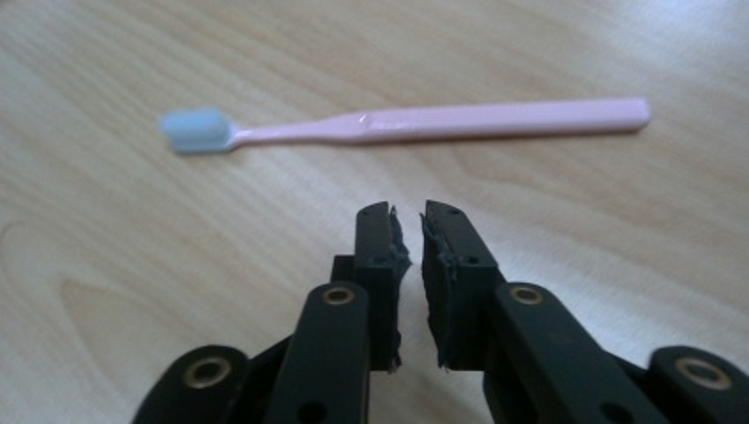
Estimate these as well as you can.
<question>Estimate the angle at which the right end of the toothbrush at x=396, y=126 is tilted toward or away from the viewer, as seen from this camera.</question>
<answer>2 deg toward</answer>
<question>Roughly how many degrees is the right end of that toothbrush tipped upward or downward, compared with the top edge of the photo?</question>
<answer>3 deg up</answer>
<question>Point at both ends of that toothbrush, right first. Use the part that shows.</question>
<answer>x=648, y=112 and x=163, y=141</answer>
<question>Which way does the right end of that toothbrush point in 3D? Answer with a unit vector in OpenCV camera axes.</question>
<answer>x=0.99, y=-0.04, z=-0.10</answer>
